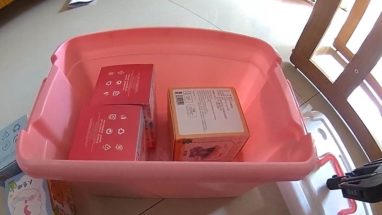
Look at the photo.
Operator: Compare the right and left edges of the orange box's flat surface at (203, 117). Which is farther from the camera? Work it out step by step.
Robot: Normal (right, down, forward): (0.10, -0.61, -0.78)
Result: the right edge
